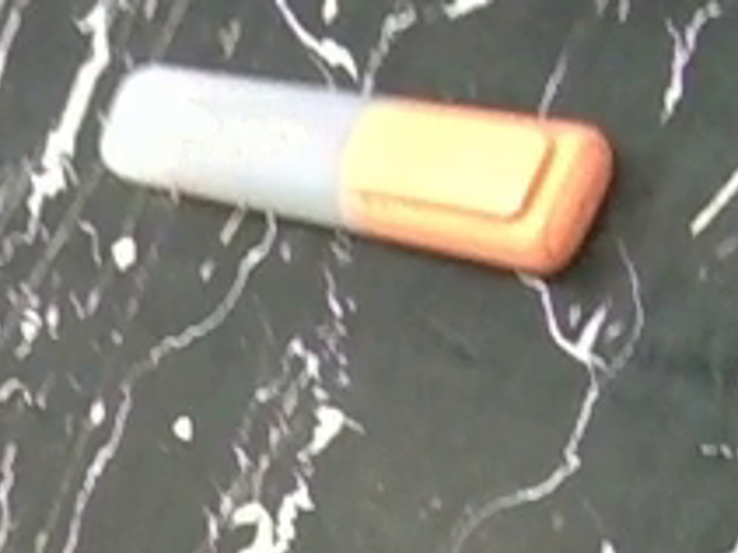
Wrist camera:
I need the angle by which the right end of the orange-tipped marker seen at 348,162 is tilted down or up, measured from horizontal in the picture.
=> down by 10°
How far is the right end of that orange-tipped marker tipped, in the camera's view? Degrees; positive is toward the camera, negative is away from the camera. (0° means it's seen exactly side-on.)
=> 46
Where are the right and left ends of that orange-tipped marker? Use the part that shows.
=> 601,208 and 105,119
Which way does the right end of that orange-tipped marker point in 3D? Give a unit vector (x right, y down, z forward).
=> (0.70, 0.20, -0.68)
